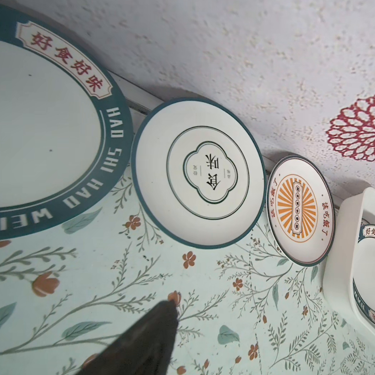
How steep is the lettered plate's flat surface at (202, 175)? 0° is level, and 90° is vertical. 2 deg
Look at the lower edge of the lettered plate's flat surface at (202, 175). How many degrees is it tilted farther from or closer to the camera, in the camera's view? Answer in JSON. {"direction": "closer", "degrees": 16}
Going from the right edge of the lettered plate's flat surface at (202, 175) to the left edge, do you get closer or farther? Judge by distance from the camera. closer
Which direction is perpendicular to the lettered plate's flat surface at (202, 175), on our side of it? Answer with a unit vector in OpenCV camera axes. x=0.40, y=-0.21, z=-0.89
